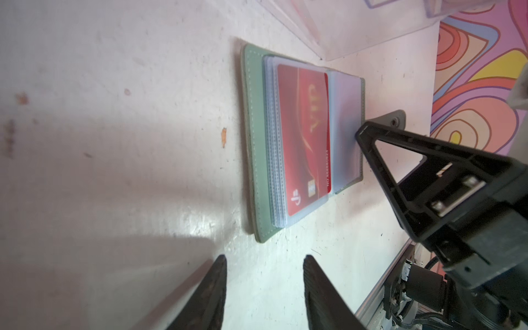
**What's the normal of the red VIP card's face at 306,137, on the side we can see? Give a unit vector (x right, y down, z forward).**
x=0.65, y=0.09, z=-0.75

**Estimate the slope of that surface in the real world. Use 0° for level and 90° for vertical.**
0 degrees

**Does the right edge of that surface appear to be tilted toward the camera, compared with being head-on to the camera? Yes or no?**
no

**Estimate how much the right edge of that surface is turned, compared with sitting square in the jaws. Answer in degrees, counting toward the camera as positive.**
-41

